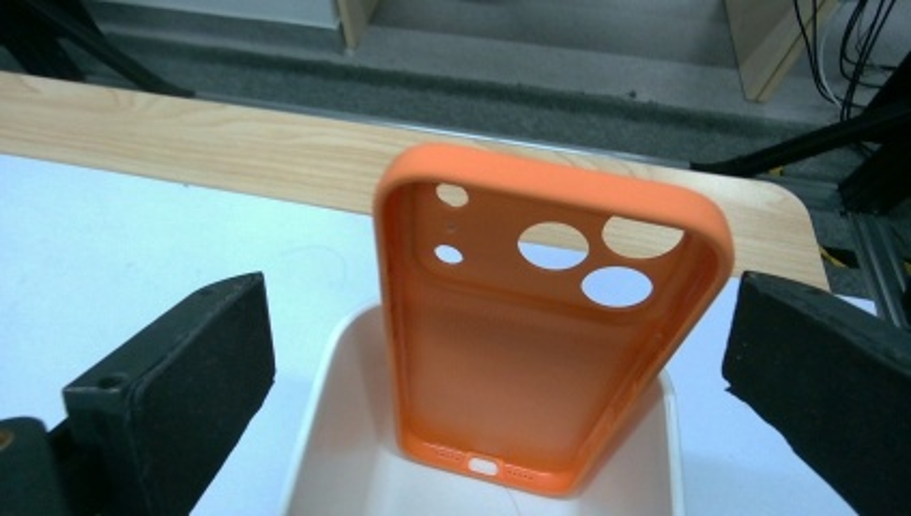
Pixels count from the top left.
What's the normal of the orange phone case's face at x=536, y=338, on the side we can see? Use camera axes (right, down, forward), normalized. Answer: x=-0.23, y=0.67, z=-0.71
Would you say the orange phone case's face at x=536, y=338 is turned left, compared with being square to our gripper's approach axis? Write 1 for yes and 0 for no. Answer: 1
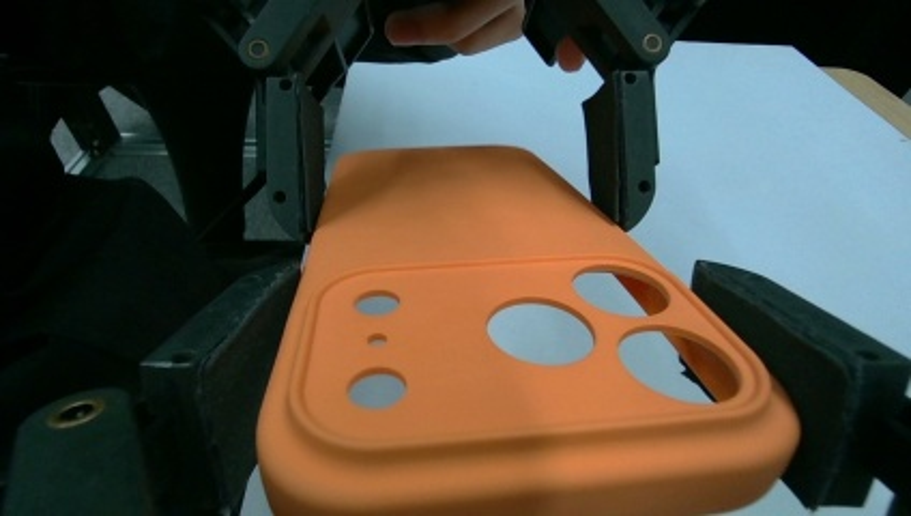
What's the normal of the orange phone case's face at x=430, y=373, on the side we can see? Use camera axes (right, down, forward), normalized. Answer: x=0.02, y=-0.85, z=-0.52
